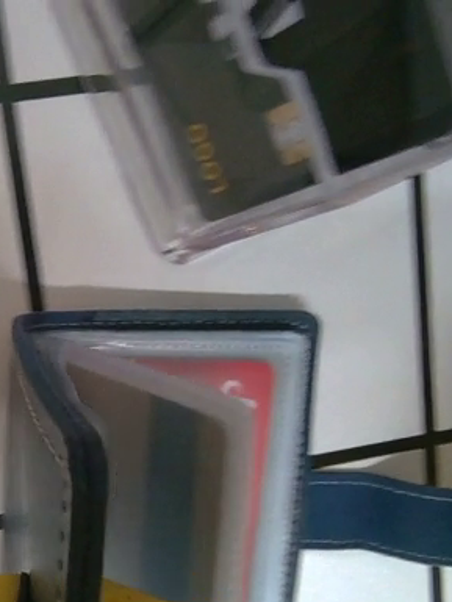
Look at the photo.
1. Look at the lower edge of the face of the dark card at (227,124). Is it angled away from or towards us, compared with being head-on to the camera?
Away from us
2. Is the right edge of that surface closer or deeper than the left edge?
Closer
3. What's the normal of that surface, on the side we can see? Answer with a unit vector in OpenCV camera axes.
x=-0.56, y=0.36, z=-0.75
